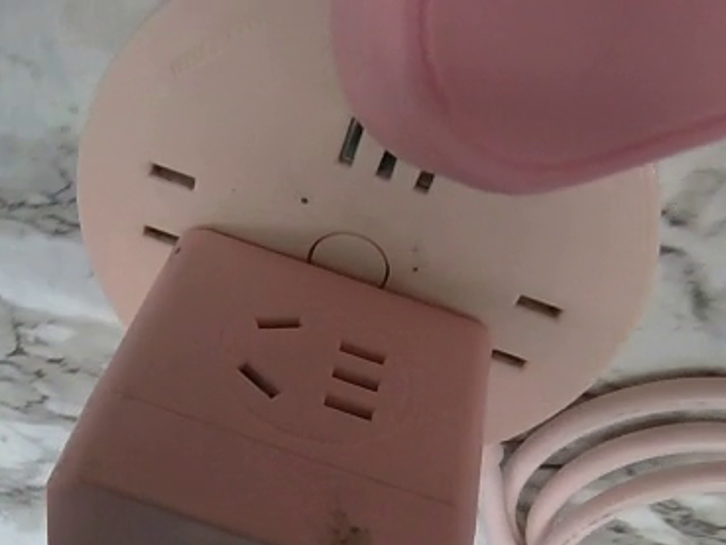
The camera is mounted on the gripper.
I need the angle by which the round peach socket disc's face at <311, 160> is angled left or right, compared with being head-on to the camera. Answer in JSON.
{"direction": "left", "degrees": 12}
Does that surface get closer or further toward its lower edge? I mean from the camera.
Further.
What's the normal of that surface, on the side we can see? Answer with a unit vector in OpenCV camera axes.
[-0.15, 0.47, -0.87]
